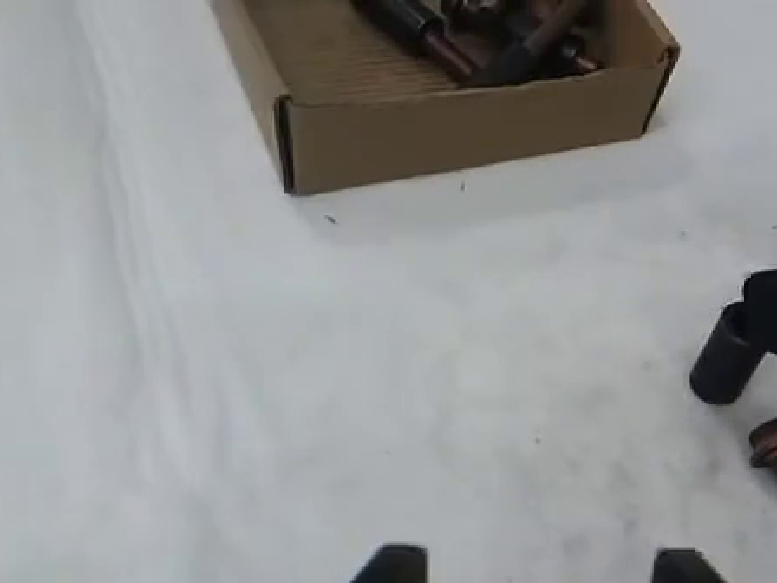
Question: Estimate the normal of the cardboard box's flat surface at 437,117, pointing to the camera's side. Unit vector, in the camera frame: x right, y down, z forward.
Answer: [0.32, 0.72, -0.61]

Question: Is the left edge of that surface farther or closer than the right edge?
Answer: Closer.

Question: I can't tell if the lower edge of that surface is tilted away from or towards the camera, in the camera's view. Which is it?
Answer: Away from the camera.

